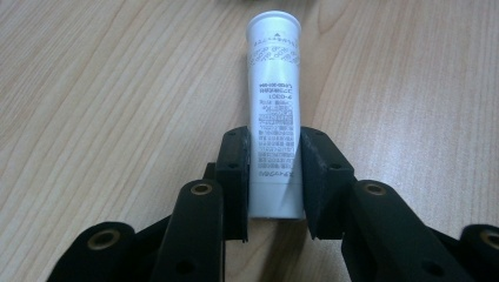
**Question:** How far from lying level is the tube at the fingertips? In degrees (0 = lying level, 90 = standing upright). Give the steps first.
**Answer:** Ends: lower (276, 218); upper (272, 11)
Axis, upper to lower (right, down, forward): (0.00, 0.98, -0.21)
Up: (-0.09, -0.39, -0.92)
Result: 11 degrees

